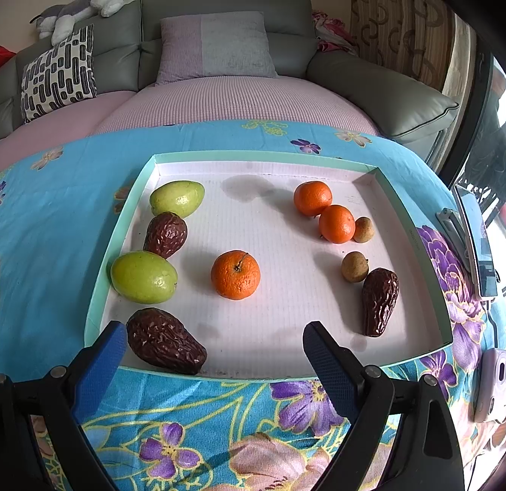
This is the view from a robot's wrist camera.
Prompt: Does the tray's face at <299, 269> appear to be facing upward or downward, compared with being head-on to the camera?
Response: Up

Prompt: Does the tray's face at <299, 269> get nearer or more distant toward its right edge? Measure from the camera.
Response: More distant

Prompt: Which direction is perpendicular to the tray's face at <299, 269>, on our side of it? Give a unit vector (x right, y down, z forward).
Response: x=0.09, y=-0.60, z=-0.80

